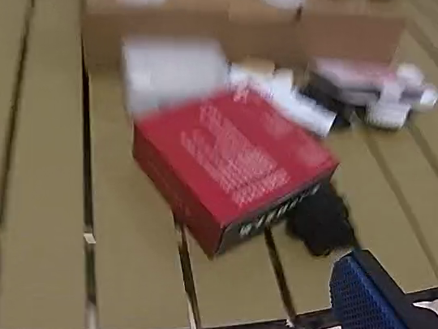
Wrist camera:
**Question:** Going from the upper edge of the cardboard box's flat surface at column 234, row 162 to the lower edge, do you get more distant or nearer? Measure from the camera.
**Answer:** Nearer.

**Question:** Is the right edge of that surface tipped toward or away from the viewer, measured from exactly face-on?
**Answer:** Away from the viewer.

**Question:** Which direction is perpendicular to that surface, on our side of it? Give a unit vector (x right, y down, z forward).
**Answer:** (0.16, -0.68, -0.71)

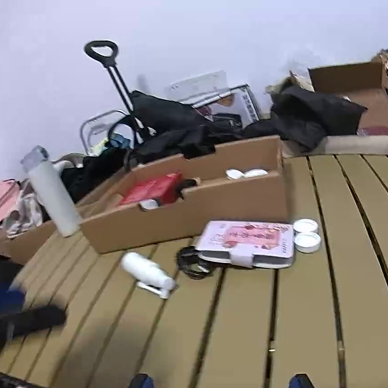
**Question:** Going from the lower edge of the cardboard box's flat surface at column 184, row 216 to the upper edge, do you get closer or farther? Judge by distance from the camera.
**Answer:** Closer.

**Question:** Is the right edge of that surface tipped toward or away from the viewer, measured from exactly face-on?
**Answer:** Toward the viewer.

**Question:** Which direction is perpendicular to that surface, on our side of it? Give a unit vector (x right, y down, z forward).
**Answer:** (-0.24, 0.44, -0.86)

